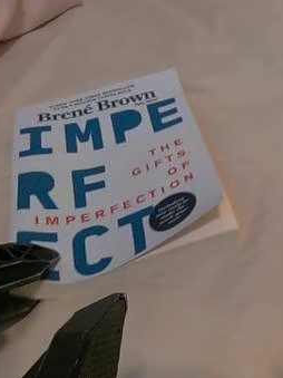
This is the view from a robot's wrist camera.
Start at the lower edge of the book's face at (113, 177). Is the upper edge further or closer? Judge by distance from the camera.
further
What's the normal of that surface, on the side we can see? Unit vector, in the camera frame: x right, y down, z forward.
x=-0.20, y=-0.71, z=-0.68
